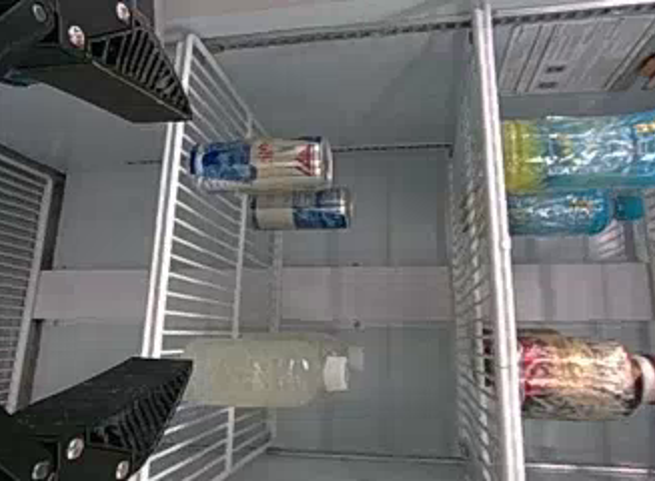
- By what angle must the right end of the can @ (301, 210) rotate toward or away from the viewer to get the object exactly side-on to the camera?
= turn it away from the viewer by 15°
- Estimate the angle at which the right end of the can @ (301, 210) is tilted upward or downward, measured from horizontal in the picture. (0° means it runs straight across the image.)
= upward by 4°
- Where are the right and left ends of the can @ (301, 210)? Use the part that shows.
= (350, 207) and (250, 214)
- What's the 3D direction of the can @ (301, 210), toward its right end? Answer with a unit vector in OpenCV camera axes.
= x=0.98, y=-0.05, z=-0.20
